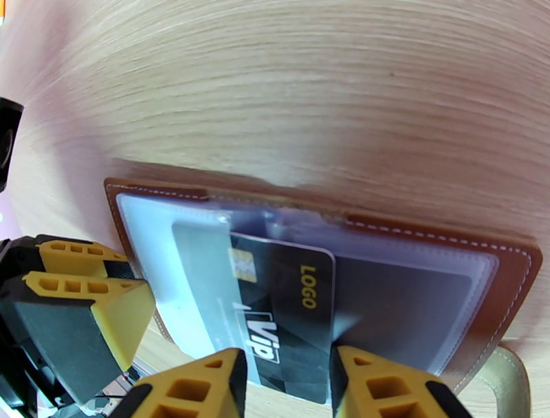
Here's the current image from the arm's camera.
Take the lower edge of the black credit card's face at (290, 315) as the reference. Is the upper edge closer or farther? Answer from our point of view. Closer
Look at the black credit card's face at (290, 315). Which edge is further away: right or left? Left
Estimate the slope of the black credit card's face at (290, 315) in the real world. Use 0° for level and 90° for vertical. 6 degrees
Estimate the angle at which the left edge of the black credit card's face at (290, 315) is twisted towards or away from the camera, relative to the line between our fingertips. Away by 21 degrees
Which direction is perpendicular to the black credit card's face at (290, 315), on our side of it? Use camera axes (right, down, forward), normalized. (-0.38, 0.38, -0.84)
